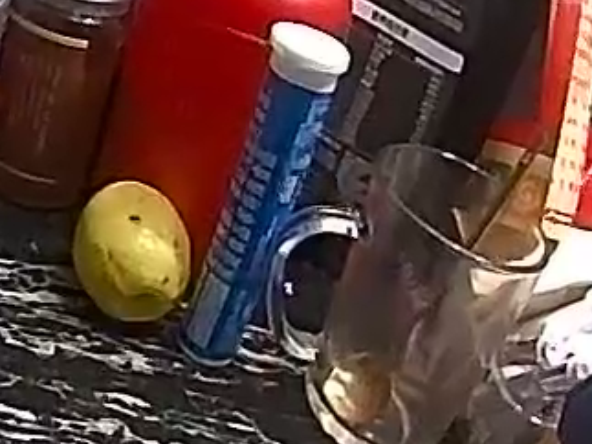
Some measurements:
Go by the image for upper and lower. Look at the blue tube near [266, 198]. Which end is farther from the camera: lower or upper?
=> the lower end
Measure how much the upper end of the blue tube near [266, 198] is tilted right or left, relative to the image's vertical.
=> right by 20°
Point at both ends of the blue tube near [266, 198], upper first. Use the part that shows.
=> [320, 30] and [201, 362]
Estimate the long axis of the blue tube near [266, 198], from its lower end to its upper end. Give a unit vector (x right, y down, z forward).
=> (0.37, -0.83, -0.42)
